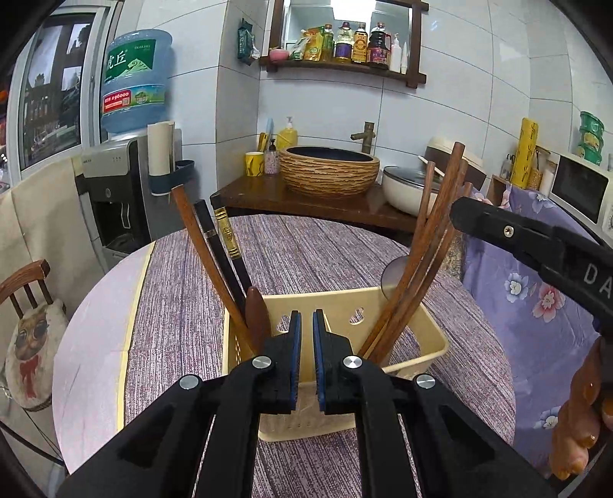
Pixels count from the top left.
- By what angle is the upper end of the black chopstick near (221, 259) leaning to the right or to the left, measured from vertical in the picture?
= left by 24°
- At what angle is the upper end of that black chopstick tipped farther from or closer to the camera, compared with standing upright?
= farther by 26°
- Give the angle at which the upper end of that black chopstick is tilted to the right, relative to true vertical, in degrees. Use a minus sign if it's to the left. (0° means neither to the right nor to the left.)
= -18
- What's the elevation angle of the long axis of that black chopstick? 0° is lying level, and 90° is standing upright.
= 60°
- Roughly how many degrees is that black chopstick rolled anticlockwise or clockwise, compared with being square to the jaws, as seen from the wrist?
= anticlockwise by 20°
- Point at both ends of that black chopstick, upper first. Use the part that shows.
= (198, 201) and (248, 316)
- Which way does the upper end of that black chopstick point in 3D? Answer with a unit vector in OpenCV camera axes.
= (-0.34, -0.91, -0.22)
